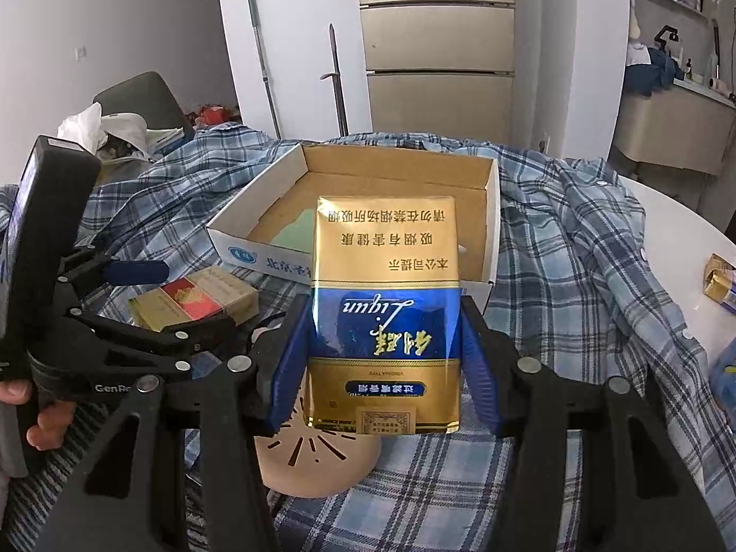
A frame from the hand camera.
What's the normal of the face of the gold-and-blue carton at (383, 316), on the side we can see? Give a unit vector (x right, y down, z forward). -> x=-0.08, y=-0.12, z=-0.99
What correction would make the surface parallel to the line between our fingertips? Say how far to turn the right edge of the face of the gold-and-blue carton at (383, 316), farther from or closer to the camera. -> Turn it 3 deg farther from the camera.
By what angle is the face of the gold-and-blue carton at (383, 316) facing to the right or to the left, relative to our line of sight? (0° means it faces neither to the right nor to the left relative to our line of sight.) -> 2 deg left.
